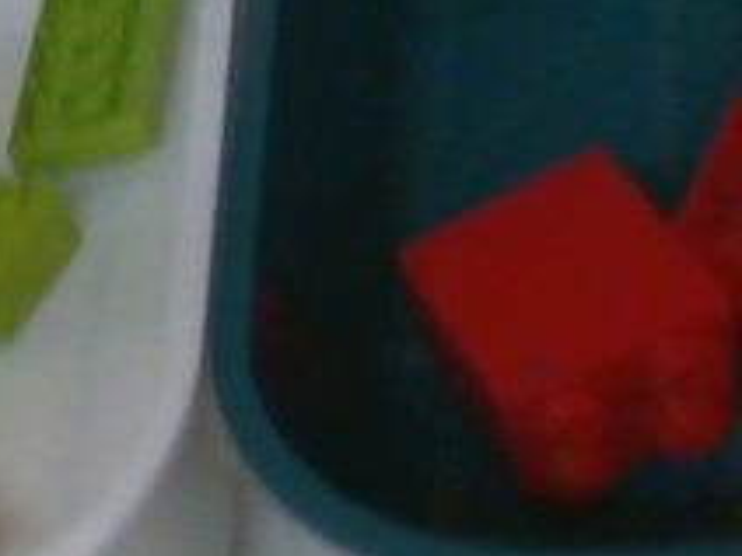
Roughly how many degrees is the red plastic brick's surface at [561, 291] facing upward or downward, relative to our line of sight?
upward by 37°
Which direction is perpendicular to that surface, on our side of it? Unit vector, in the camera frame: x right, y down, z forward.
x=-0.19, y=-0.61, z=-0.77
